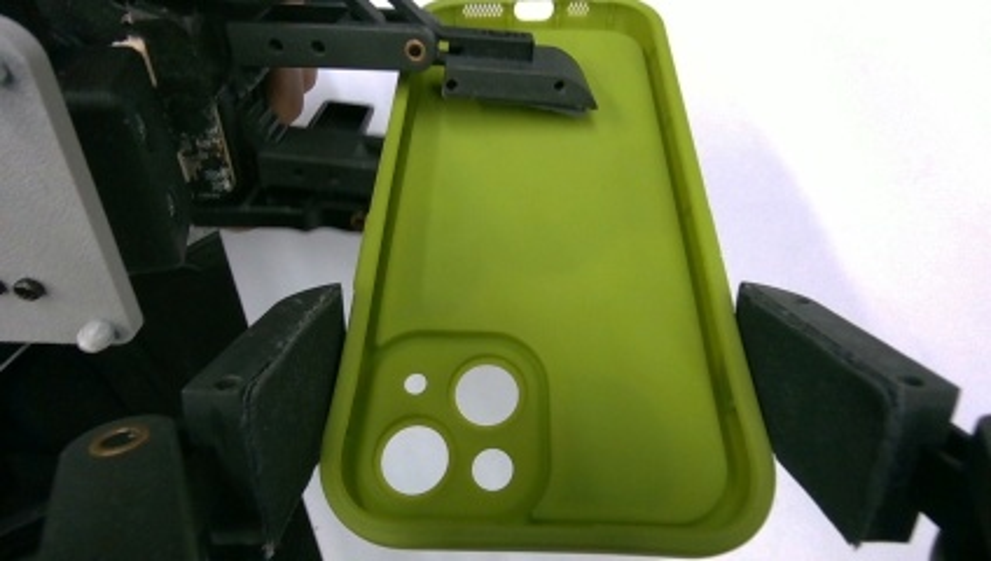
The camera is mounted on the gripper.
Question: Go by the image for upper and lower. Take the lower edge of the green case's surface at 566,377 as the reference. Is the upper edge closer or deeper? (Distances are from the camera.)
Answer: Deeper.

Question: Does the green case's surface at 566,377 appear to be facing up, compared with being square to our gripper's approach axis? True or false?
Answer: True.

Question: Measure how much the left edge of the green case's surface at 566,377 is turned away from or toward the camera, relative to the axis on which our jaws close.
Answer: 1° toward.

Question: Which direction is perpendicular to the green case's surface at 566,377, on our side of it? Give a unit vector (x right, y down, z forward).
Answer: [0.03, -0.44, -0.90]

